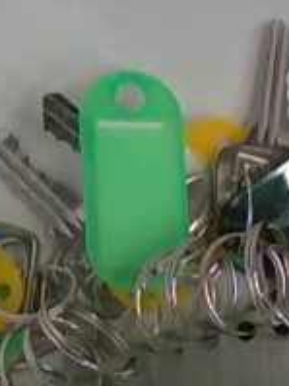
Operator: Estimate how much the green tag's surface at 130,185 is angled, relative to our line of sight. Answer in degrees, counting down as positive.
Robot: -13
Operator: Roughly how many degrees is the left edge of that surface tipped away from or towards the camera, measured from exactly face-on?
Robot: 2 degrees away
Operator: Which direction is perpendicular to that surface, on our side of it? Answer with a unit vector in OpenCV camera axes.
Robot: x=-0.01, y=-0.21, z=-0.98
